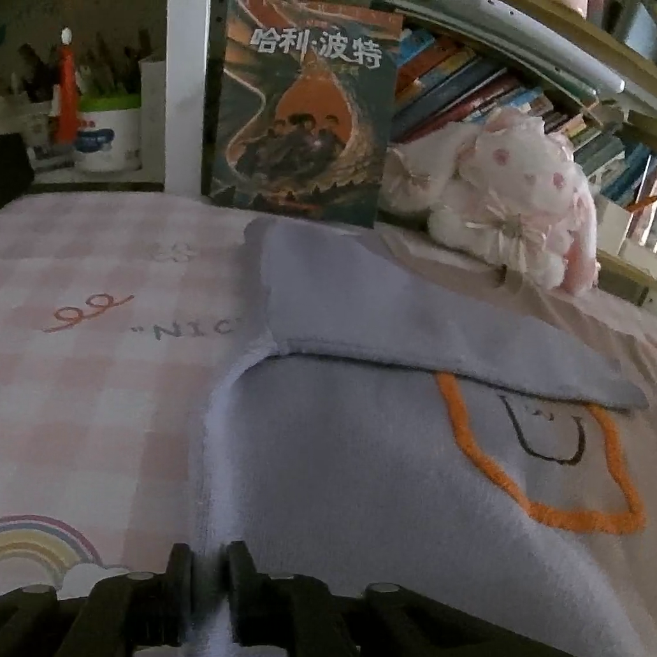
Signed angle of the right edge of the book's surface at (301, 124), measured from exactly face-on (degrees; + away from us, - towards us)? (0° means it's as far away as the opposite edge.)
-6
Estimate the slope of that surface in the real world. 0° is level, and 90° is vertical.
77°.
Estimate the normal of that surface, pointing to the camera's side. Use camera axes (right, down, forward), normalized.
(-0.06, 0.31, -0.95)
